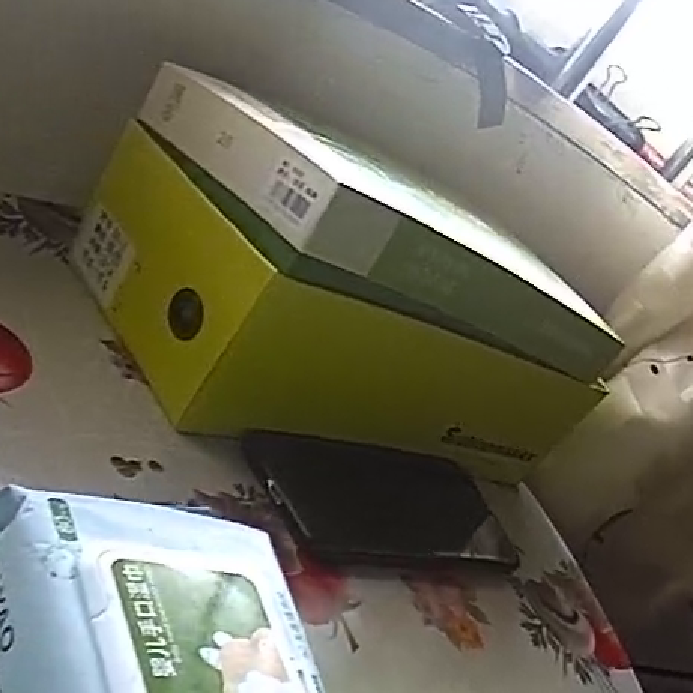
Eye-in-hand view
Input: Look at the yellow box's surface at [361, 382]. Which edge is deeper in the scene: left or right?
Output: The right edge
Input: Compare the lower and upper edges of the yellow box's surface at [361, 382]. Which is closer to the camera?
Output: The upper edge
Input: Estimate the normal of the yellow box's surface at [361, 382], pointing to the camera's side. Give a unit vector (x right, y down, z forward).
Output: (0.46, 0.66, -0.59)
